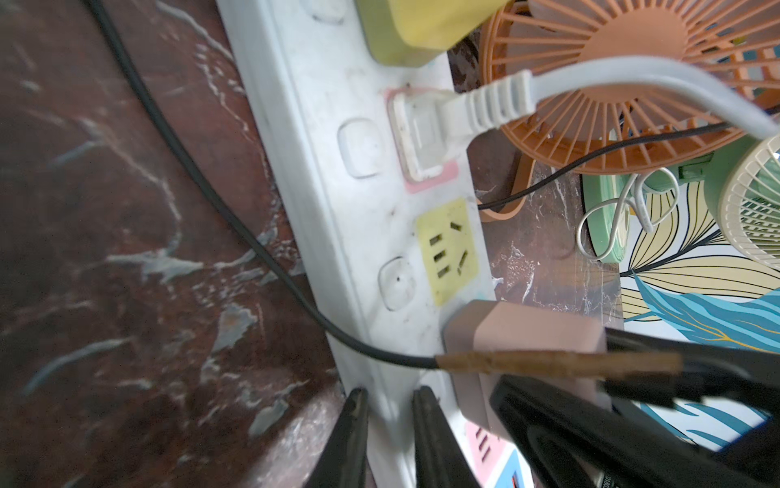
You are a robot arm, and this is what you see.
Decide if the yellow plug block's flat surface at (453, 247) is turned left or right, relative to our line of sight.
right
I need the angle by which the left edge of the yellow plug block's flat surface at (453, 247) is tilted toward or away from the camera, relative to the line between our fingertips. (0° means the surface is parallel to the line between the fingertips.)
toward by 40°
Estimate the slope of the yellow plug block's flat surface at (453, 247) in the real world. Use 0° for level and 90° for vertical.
1°
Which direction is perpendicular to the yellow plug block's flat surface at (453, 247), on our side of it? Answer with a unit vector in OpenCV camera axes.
(0.65, -0.04, -0.76)
